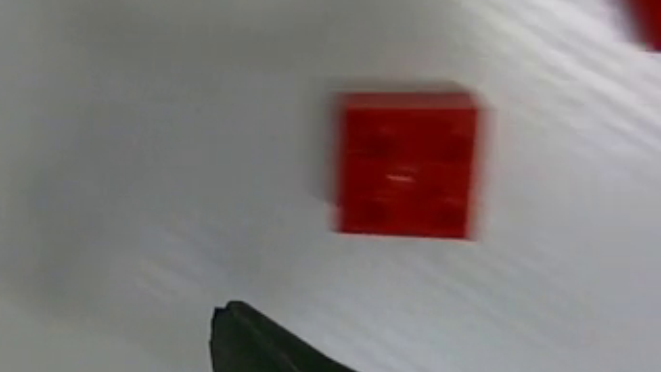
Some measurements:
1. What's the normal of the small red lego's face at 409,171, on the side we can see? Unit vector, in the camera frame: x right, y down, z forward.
(0.04, 0.32, -0.95)
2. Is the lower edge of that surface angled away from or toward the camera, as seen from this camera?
away
